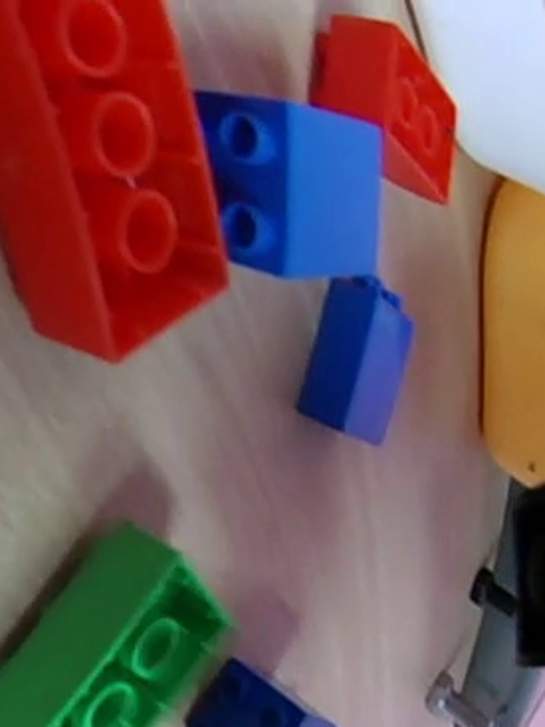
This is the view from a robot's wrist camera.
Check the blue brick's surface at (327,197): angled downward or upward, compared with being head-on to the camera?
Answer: down
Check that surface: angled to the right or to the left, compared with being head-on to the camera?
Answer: right
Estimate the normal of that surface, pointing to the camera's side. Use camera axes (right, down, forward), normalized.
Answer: x=0.81, y=0.28, z=-0.51
